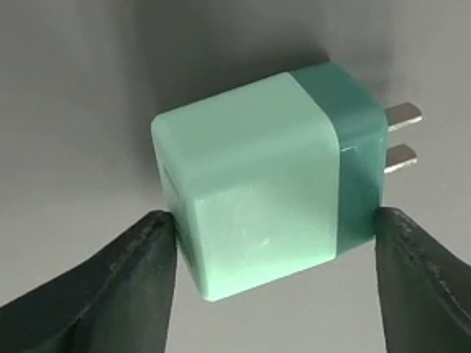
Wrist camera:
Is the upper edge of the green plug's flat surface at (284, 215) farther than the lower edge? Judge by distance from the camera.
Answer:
Nope
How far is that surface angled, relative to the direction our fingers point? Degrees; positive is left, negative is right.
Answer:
-21
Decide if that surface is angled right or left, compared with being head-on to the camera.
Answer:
Right
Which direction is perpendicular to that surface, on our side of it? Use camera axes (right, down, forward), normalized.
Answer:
[0.29, 0.61, -0.74]
